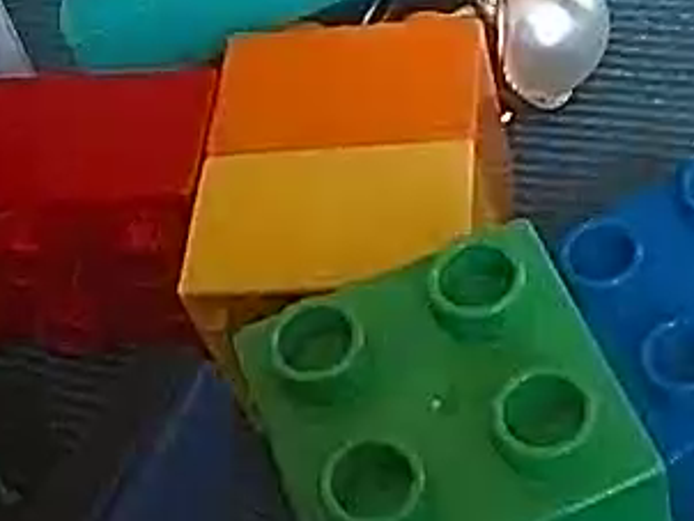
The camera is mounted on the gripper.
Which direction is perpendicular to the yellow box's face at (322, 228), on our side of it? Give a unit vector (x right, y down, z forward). x=-0.21, y=-0.57, z=-0.79
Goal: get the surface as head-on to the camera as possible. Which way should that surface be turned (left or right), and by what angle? turn it right by 16 deg
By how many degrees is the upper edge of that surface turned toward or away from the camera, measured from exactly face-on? away by 37 deg
